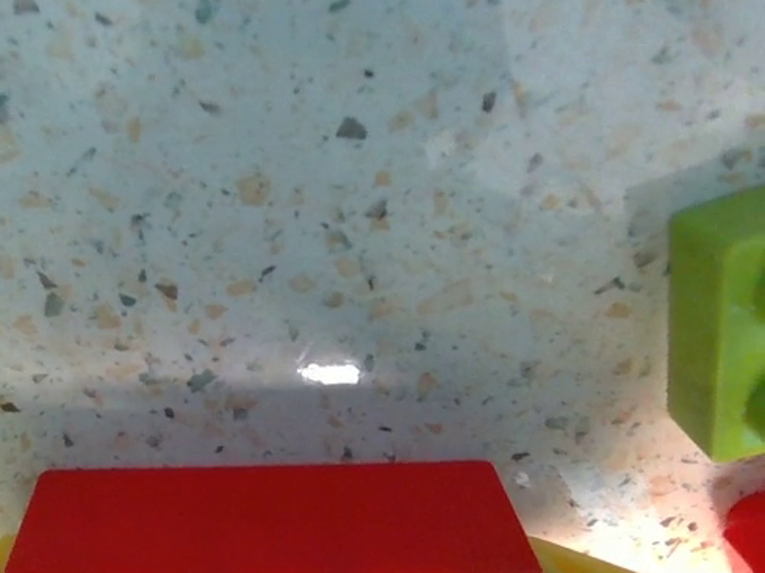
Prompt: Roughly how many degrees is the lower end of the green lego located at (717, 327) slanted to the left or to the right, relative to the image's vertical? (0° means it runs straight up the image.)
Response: 0 degrees

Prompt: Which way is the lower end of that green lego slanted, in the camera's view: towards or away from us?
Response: Away

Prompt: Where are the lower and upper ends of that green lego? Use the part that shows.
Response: (718, 461) and (716, 193)

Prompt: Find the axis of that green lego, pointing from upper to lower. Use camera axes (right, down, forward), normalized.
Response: x=0.26, y=0.87, z=0.42

